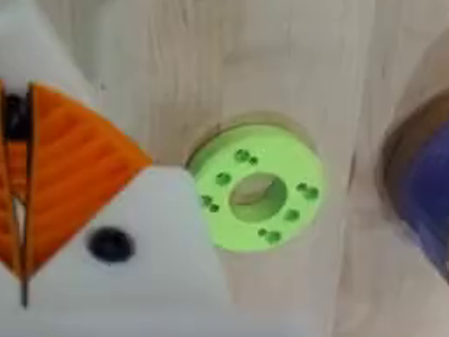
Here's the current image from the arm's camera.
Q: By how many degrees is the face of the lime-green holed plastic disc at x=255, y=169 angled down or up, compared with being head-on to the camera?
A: 32° down
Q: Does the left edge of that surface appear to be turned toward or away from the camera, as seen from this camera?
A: toward the camera
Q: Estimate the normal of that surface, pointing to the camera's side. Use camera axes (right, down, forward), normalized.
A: [0.34, 0.49, -0.80]
